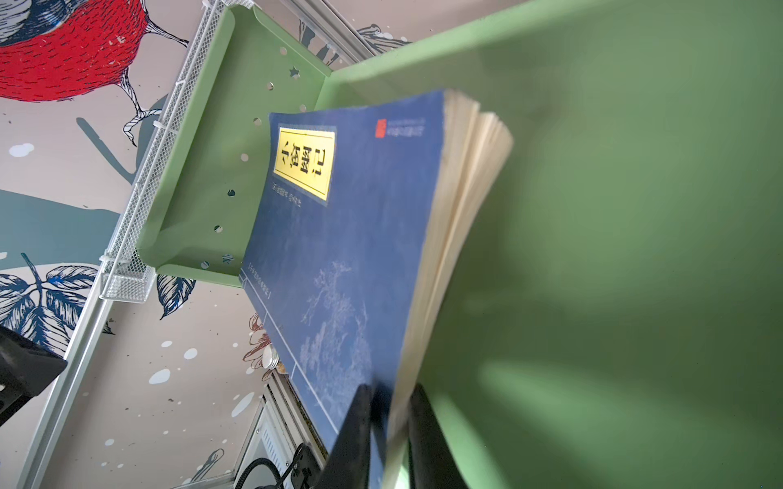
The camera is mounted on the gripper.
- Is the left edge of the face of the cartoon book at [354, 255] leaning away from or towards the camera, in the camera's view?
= Away.
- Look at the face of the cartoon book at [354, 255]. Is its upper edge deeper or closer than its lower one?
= Deeper.
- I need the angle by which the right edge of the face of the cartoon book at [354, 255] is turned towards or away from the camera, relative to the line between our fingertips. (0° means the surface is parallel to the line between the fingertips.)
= Towards by 51 deg.
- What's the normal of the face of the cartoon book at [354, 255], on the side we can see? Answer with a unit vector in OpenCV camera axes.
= x=-0.77, y=-0.12, z=-0.62
